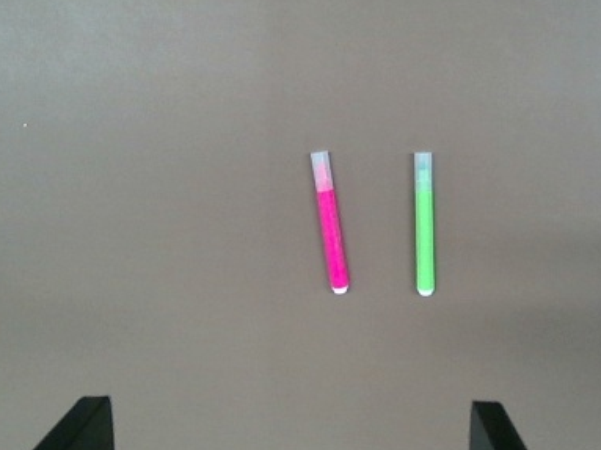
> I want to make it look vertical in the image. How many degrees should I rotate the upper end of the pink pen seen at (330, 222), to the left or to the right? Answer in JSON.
{"turn": "right", "degrees": 9}
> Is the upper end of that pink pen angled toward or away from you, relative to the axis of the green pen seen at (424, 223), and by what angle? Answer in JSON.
{"direction": "none", "degrees": 0}
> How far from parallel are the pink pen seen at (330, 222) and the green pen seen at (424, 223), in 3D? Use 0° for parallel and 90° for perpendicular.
6 degrees.
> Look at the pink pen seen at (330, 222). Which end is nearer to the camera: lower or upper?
The upper end.
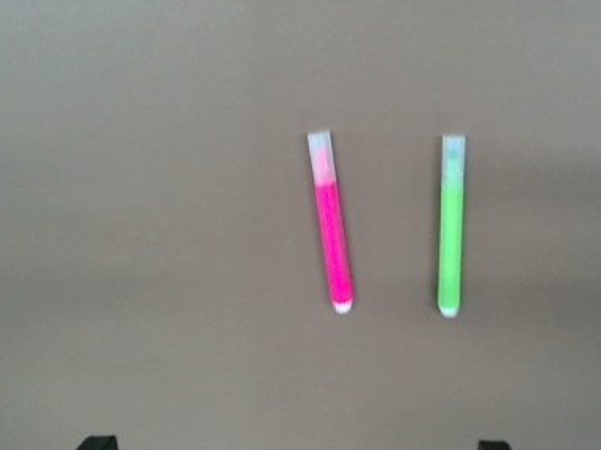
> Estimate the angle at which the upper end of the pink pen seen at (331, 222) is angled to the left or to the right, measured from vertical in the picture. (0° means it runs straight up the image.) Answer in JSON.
{"direction": "left", "degrees": 8}
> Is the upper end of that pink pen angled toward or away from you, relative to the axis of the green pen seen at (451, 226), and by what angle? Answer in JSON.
{"direction": "toward", "degrees": 1}
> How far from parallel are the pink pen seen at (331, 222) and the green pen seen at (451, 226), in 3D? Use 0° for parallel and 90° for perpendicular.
6 degrees.
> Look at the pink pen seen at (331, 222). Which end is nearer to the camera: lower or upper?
The upper end.
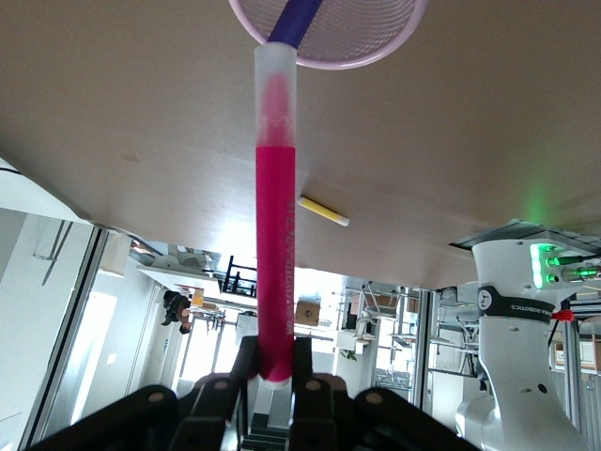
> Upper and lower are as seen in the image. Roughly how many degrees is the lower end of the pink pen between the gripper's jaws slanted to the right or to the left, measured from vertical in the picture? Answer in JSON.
{"direction": "right", "degrees": 1}
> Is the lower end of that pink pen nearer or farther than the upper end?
Farther.
